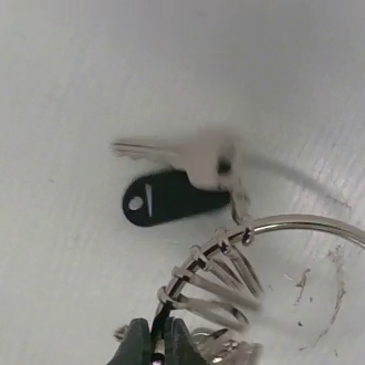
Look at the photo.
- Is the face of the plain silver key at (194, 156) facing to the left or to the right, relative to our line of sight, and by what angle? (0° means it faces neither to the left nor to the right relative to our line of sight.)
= 6° to the left
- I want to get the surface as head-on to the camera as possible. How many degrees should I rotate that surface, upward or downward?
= turn it 1° upward
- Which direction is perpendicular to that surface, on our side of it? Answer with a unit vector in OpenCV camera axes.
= [-0.12, 0.07, -0.99]
